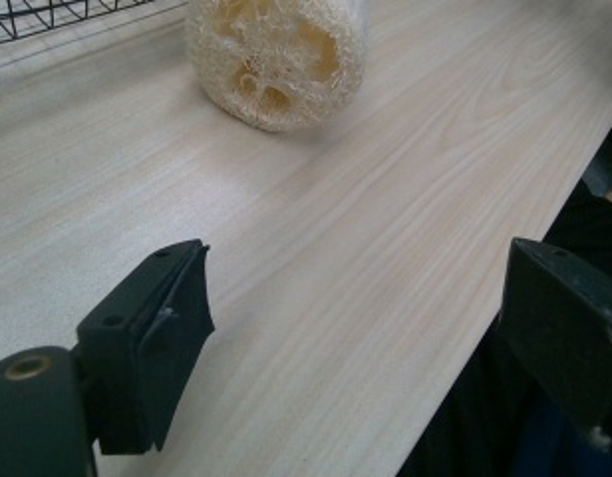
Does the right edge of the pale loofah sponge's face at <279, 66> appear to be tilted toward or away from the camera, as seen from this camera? toward the camera
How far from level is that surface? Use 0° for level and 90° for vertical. 85°
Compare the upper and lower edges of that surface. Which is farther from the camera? the lower edge
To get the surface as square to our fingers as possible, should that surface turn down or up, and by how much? turn it up by 37°
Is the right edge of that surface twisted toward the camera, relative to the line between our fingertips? yes
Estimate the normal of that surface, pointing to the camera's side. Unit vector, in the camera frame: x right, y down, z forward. (-0.22, 0.80, -0.56)
